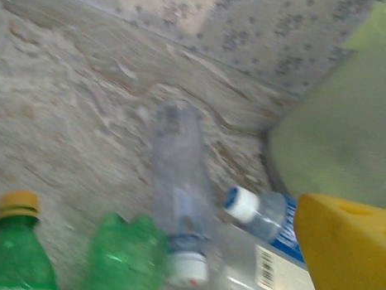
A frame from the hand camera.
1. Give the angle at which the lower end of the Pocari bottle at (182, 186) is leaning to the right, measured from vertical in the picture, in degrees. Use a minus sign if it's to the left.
6
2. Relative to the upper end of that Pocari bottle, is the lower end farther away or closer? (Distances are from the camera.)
closer
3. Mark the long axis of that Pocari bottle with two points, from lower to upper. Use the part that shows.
(192, 286) and (173, 100)
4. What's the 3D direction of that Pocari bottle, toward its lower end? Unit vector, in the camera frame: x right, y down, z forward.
(0.11, 0.85, -0.52)
